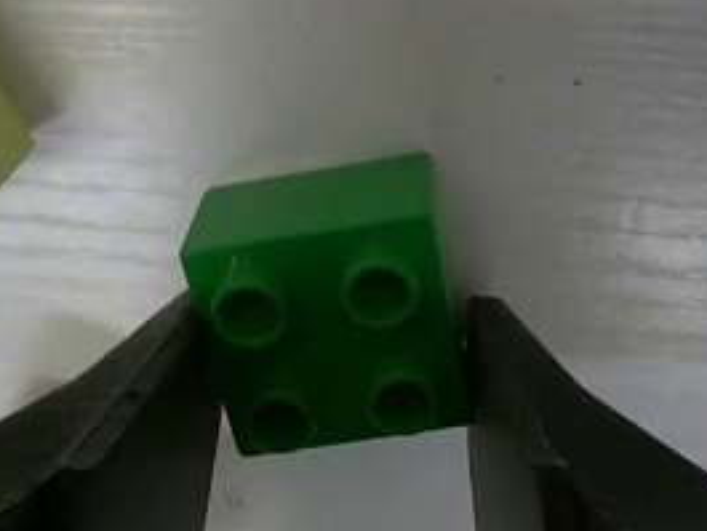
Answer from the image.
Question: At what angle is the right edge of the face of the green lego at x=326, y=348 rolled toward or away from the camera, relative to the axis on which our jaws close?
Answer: 1 degree toward.

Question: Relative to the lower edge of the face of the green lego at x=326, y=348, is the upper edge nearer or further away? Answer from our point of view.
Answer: Nearer.

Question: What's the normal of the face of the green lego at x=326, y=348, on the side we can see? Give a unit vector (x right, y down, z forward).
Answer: (-0.06, 0.48, -0.88)

